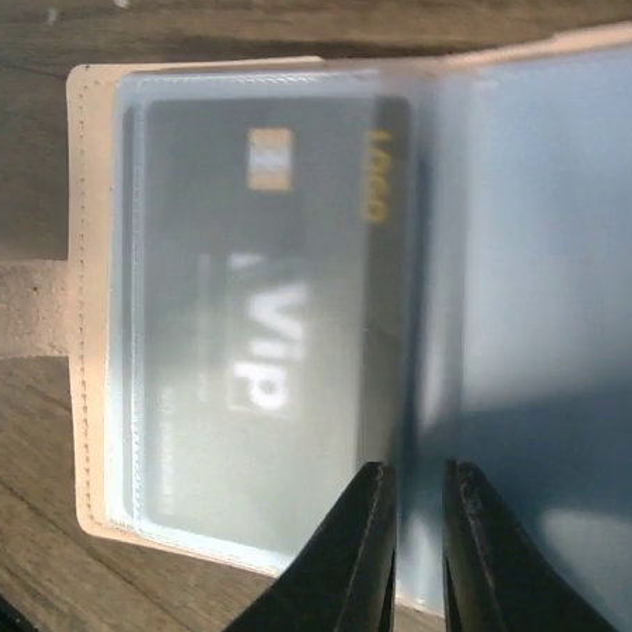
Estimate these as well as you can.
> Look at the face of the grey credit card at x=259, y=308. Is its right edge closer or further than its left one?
closer
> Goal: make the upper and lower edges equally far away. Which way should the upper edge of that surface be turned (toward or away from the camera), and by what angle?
turn it away from the camera by 7°
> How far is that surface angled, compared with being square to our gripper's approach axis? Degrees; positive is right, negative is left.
-25
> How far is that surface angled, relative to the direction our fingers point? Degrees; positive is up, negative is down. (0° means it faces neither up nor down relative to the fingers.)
20
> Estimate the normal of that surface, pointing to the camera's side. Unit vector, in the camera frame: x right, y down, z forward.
[-0.56, 0.10, -0.82]
